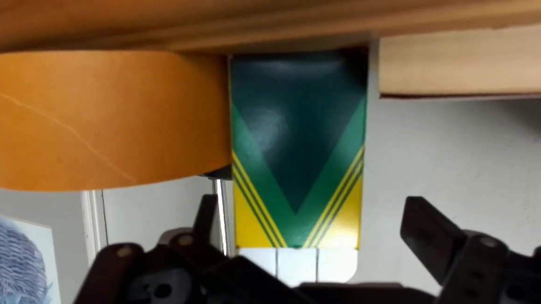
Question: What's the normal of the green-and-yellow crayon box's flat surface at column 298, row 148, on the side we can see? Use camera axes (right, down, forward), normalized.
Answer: x=-0.05, y=0.18, z=-0.98

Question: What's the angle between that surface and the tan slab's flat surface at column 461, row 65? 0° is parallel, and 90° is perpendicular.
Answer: 16 degrees

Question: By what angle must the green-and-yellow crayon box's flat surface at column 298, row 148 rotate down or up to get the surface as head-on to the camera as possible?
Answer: turn it up by 10 degrees

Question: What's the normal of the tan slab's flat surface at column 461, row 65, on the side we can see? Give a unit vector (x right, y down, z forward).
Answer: x=-0.30, y=0.28, z=-0.91

